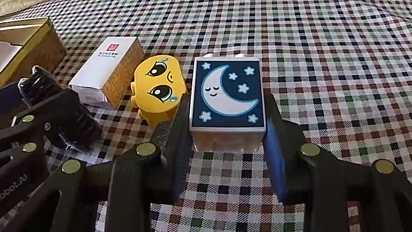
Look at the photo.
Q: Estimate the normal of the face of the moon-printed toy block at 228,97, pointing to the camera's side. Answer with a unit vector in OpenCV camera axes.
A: [-0.07, -0.40, -0.91]
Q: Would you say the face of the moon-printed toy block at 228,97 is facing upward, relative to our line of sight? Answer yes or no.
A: yes
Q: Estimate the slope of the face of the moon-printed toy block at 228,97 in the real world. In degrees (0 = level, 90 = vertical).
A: 13 deg
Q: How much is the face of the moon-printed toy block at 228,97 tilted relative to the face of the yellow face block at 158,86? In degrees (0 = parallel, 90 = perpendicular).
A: 14 deg
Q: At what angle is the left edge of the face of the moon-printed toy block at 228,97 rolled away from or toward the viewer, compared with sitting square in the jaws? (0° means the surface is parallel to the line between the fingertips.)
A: away from the viewer by 1 deg
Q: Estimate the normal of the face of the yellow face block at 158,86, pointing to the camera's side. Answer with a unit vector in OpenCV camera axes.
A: [-0.16, -0.59, -0.79]
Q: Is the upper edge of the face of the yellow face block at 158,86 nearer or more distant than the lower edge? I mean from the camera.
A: more distant
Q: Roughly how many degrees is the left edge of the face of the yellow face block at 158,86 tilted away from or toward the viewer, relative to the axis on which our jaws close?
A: away from the viewer by 7 deg
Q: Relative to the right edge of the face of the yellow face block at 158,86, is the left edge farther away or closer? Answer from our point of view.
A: farther away
